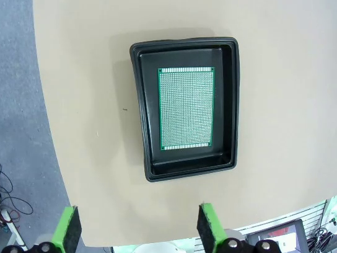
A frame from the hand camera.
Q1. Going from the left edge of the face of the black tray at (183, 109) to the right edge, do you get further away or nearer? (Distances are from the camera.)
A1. further away

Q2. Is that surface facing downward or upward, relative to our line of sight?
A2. downward

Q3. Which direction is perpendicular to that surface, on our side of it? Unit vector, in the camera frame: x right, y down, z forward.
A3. x=0.17, y=0.34, z=-0.92

